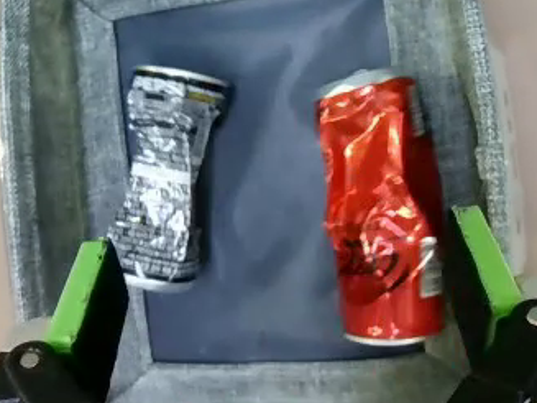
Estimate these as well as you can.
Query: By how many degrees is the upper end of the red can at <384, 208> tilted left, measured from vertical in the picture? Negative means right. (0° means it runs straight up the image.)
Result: 6
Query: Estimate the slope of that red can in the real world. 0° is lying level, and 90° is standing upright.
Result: 3°
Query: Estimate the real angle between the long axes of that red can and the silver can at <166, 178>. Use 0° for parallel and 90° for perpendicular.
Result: 15°
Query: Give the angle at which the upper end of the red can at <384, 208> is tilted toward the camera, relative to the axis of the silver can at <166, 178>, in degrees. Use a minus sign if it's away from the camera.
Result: 6
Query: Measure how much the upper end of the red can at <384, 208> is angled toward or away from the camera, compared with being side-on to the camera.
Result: toward by 7°
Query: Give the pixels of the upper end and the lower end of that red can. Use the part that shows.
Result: <367, 71> and <396, 345>
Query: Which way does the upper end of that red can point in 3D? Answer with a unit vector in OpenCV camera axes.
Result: (-0.12, -0.99, -0.09)
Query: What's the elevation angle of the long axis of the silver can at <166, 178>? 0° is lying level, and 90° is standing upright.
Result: 2°
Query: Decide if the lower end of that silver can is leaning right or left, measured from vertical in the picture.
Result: left
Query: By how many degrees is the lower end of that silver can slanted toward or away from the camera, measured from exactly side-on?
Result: away by 1°
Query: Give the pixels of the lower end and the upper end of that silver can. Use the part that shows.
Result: <150, 289> and <182, 68>
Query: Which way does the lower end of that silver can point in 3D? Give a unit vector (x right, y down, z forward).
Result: (-0.13, 0.99, 0.03)
